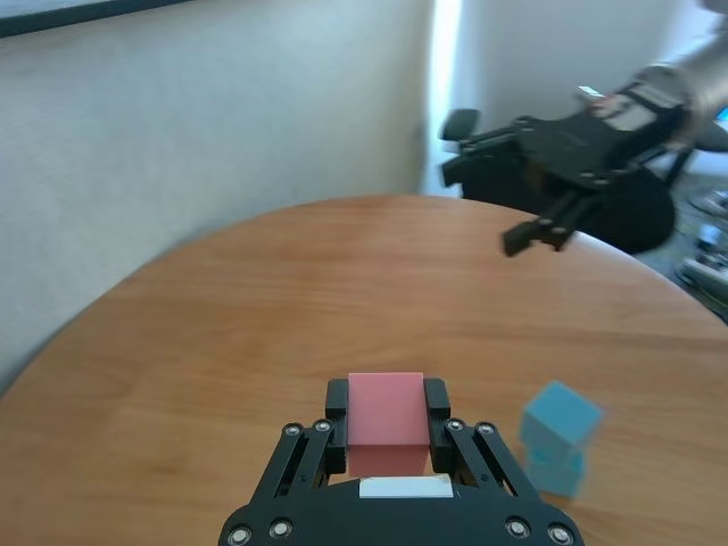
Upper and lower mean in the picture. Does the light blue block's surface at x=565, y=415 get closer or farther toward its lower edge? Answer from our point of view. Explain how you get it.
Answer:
Normal (right, down, forward): x=-0.09, y=-0.78, z=-0.62
Result: Closer.
